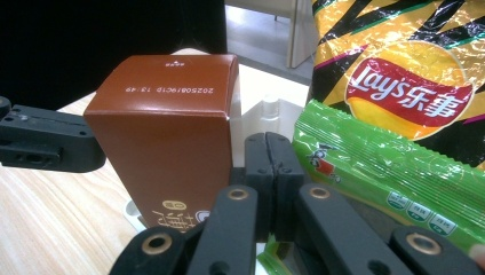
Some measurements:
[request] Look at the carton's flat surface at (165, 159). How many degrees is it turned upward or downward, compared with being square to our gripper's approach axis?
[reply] 24 degrees downward
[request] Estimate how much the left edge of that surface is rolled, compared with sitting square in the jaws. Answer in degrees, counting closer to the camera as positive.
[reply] -4
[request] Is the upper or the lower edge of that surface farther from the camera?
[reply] the lower edge
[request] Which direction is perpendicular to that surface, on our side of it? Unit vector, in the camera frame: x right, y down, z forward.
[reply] x=-0.07, y=0.67, z=-0.74
